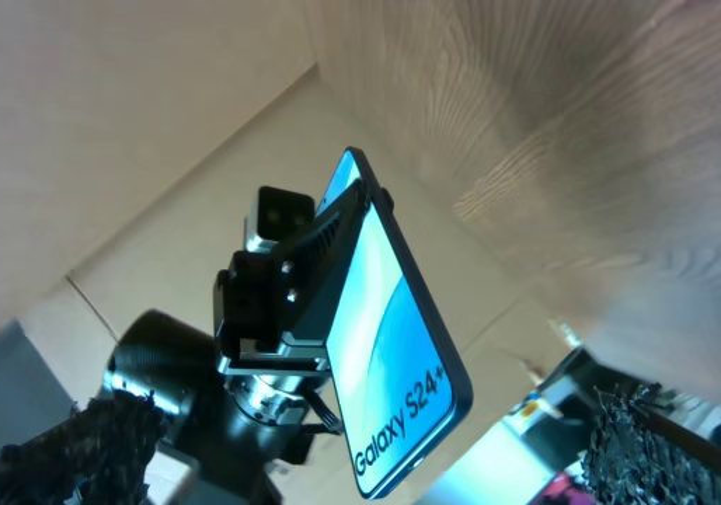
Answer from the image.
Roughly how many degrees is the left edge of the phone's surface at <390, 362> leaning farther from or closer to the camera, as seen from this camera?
57 degrees farther from the camera.

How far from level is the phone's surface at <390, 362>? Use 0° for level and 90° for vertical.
60 degrees.

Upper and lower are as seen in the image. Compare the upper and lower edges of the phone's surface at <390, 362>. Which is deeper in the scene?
The upper edge.

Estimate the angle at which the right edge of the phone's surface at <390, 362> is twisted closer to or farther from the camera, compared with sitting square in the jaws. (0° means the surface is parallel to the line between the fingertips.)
58 degrees closer to the camera.

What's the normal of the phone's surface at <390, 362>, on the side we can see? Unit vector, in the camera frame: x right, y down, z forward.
(-0.87, -0.20, -0.45)

